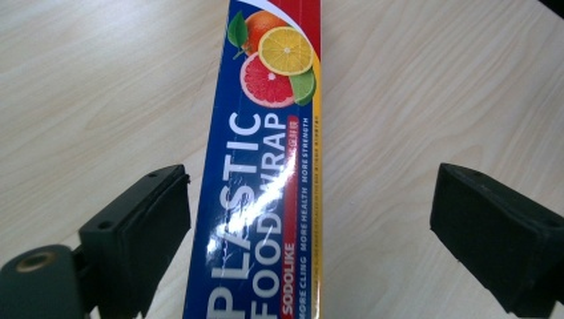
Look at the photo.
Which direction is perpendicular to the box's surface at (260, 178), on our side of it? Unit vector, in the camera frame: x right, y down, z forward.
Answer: (0.11, -0.35, -0.93)
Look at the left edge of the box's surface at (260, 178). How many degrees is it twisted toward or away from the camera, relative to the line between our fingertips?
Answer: 6 degrees toward
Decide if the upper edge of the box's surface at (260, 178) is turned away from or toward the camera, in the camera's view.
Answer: away
